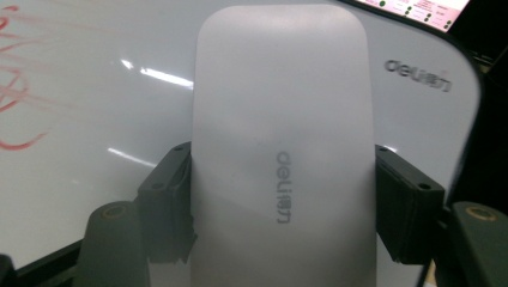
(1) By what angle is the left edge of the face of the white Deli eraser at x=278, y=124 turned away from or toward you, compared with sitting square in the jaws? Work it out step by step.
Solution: Normal (right, down, forward): [-0.02, -0.12, -0.99]
Line between the fingertips: [1.00, 0.01, 0.01]
Result: 2 degrees away from me
